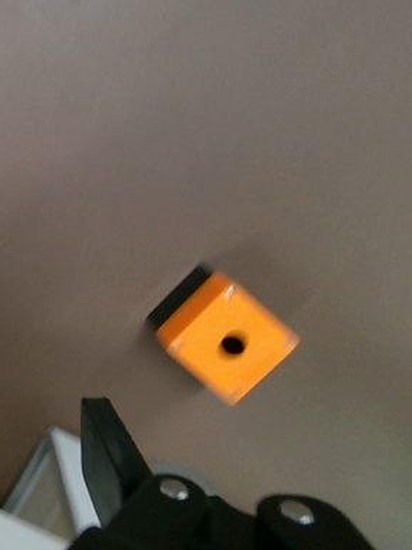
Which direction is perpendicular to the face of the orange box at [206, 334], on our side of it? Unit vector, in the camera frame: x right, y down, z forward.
[0.36, 0.26, -0.90]

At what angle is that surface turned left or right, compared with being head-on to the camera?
right by 22 degrees

